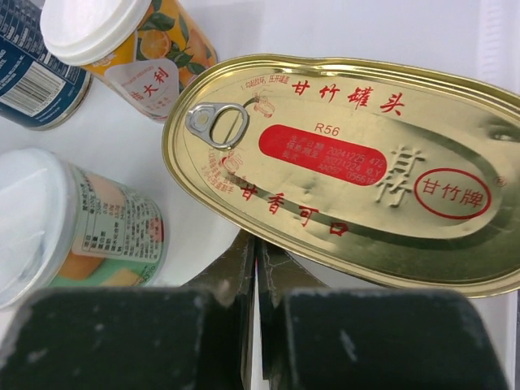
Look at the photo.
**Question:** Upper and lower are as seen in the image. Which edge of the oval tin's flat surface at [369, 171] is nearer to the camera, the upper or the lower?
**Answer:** lower

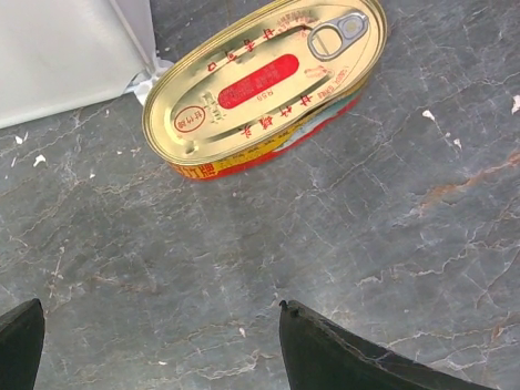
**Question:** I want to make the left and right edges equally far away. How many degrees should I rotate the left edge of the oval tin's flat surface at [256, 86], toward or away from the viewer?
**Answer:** turn it toward the viewer by 4°

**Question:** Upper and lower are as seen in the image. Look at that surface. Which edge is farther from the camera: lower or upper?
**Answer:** upper

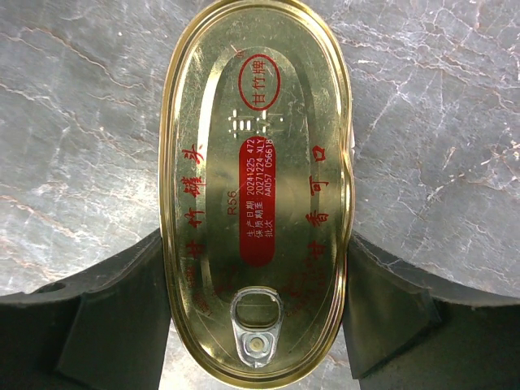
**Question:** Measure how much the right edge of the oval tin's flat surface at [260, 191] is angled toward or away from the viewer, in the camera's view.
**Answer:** 0°

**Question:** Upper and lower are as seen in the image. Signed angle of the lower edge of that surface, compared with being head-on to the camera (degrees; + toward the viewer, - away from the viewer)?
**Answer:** -4

